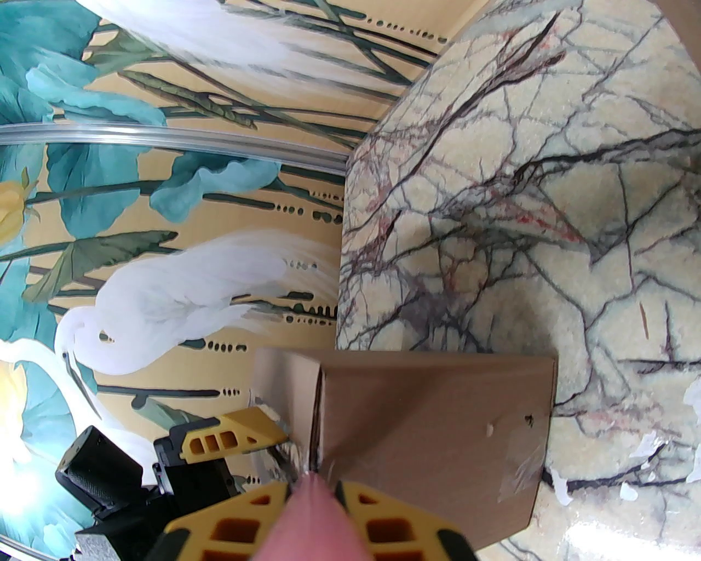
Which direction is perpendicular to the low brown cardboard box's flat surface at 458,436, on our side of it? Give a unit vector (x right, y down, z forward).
[0.44, -0.12, -0.89]
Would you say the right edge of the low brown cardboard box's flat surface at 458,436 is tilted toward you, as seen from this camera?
no
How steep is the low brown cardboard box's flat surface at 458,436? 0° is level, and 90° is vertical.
85 degrees
